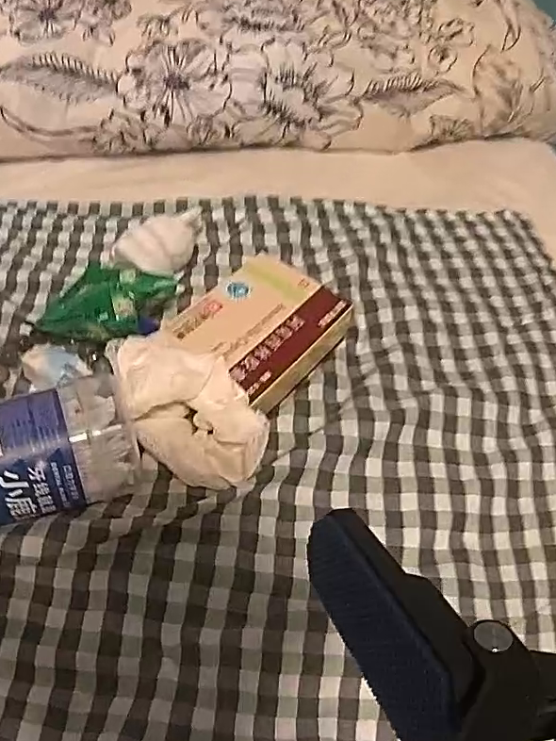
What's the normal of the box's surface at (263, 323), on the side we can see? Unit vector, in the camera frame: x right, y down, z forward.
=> (0.12, -0.62, -0.77)
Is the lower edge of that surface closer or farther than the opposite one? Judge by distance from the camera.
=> Closer
